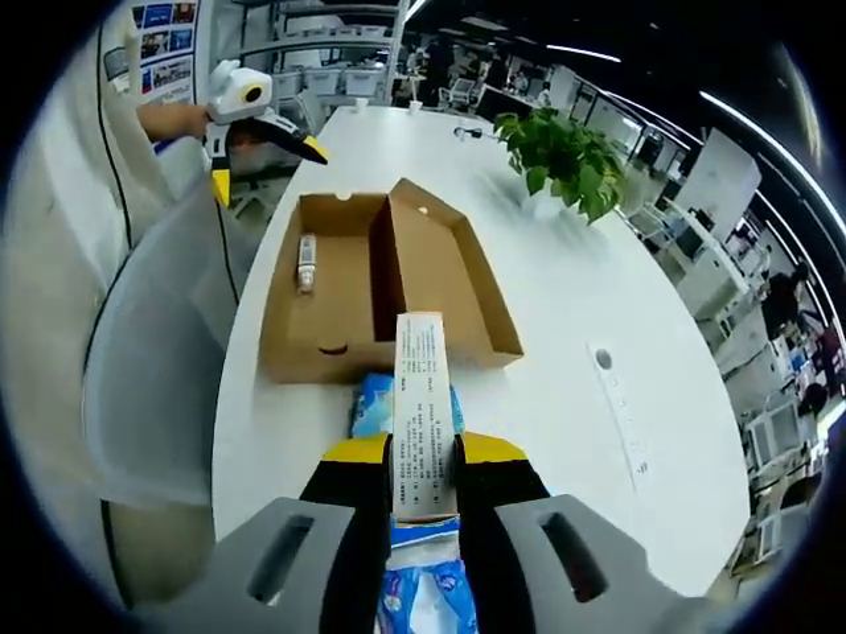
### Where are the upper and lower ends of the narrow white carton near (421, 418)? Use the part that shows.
(418, 313) and (424, 521)

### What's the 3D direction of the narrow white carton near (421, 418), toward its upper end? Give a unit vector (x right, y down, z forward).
x=-0.03, y=-0.72, z=0.69

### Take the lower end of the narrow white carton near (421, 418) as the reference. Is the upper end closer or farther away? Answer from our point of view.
Farther away

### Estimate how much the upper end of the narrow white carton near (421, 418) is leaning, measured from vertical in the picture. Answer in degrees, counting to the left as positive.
2

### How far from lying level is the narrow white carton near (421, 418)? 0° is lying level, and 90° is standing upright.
7°

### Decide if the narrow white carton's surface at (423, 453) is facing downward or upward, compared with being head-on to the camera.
Up

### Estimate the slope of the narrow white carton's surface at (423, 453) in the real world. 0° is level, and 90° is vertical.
11°

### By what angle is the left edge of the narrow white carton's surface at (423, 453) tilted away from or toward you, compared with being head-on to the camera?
2° toward

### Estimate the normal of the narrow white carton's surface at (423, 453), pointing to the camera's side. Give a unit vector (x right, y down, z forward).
x=0.04, y=-0.71, z=-0.70

